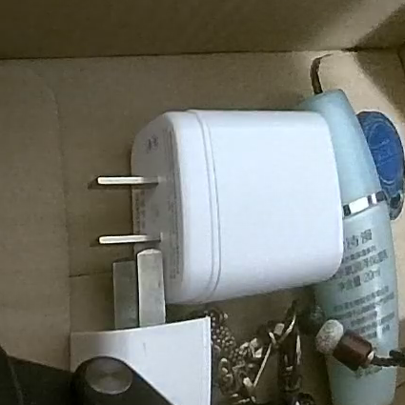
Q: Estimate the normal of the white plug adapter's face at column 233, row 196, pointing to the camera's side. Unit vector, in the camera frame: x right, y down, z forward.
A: (0.49, -0.19, -0.85)
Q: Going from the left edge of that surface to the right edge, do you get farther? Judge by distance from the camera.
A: yes
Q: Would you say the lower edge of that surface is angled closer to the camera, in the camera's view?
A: yes
